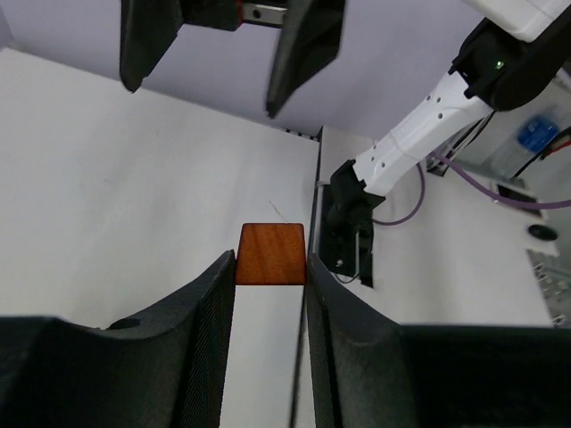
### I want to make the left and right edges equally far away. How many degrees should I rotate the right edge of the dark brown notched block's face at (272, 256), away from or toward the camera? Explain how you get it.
Normal (right, down, forward): [0.03, -0.83, -0.55]
Result: 0°

